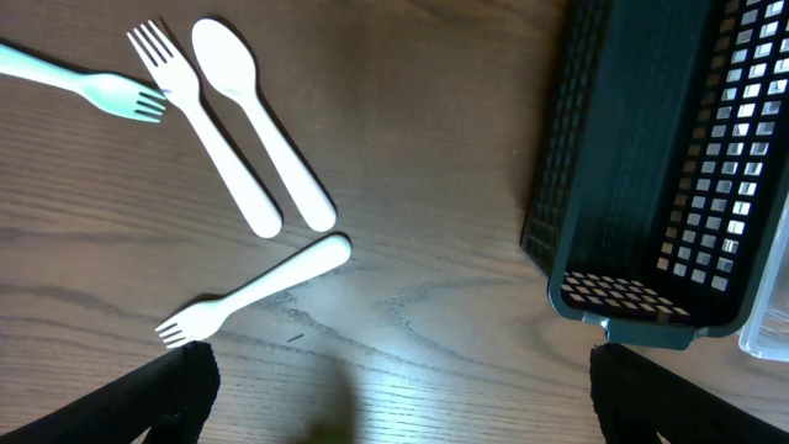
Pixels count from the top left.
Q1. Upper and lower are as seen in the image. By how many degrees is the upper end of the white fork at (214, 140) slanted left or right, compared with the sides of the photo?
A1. left by 32 degrees

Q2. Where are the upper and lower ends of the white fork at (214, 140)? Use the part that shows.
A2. (141, 24) and (273, 235)

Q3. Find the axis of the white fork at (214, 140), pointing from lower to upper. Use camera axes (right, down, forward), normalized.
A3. [-0.49, -0.86, -0.16]

